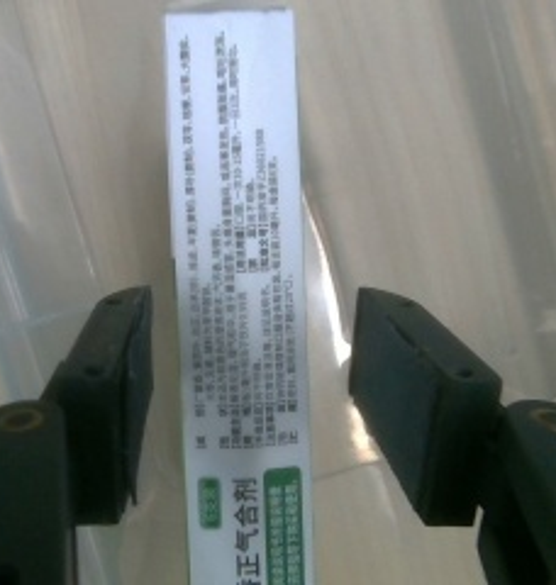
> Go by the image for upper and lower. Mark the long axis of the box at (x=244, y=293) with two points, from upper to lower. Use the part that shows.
(x=227, y=6) and (x=261, y=584)
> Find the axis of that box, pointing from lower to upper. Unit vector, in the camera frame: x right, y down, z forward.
(-0.05, -0.99, -0.09)
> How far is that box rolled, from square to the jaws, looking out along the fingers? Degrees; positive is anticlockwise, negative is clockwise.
4
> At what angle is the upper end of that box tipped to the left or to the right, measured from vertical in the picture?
Left by 3°
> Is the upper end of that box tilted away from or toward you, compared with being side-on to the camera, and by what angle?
Toward by 6°
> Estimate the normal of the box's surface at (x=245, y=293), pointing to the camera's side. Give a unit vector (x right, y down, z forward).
(0.15, 0.08, -0.99)
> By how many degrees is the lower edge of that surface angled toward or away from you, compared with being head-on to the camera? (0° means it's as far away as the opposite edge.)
Away by 5°
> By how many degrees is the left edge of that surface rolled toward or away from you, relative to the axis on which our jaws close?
0°
